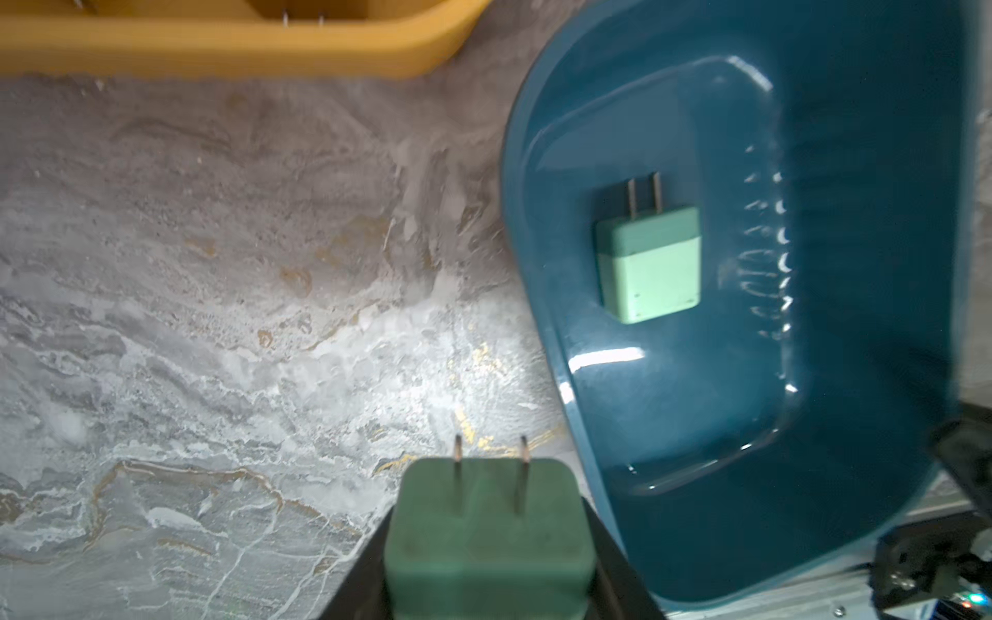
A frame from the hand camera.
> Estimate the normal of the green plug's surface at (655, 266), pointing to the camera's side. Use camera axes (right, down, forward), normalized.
[0.00, 0.26, -0.97]
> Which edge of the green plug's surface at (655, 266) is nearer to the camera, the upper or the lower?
Upper.
